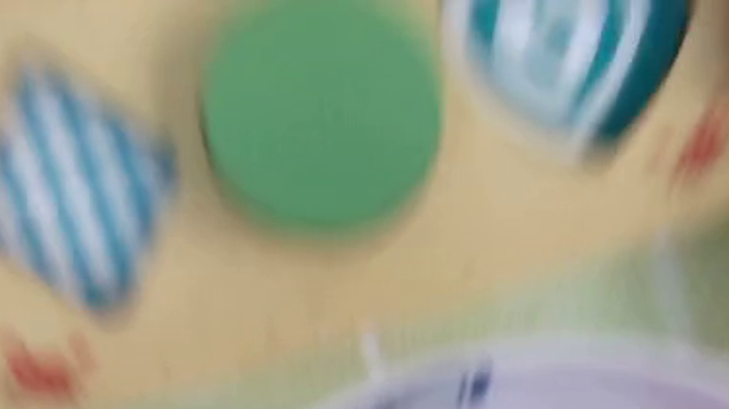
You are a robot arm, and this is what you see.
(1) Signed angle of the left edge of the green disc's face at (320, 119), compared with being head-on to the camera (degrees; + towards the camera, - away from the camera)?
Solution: 2
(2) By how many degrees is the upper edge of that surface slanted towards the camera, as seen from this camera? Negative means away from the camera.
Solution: -7
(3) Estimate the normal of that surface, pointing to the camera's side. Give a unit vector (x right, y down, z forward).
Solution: (0.06, -0.05, -1.00)
